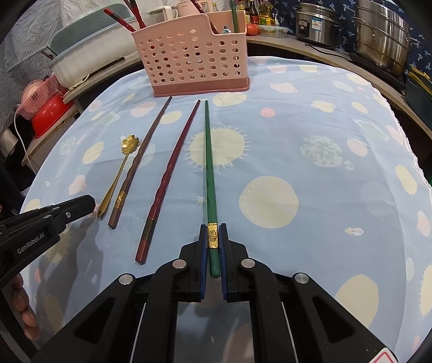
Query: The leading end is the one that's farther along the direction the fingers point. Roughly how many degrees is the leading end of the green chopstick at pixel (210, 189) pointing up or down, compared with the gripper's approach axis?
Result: Up by 37 degrees.
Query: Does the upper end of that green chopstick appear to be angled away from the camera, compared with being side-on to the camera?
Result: Yes.
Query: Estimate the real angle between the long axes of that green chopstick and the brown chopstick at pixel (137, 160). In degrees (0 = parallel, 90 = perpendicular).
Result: 9 degrees.
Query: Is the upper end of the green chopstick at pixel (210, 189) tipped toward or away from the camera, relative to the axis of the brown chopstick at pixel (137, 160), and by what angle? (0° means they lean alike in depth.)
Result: Away by 5 degrees.
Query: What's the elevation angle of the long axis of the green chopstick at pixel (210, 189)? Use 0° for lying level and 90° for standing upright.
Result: 4 degrees.
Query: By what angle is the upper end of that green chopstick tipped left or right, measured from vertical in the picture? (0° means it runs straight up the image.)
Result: Left by 3 degrees.
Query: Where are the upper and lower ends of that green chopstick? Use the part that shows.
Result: (206, 100) and (215, 278)
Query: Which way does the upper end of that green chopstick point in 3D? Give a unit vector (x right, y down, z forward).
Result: x=-0.06, y=-0.76, z=0.64
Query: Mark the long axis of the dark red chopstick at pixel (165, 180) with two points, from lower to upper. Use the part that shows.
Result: (139, 263) and (199, 100)
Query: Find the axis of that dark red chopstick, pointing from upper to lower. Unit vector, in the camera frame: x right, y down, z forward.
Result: x=-0.15, y=0.81, z=-0.57
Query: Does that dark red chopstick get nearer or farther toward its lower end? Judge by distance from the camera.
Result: Nearer.
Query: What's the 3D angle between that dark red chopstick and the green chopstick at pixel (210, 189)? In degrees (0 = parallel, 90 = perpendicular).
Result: 13 degrees.
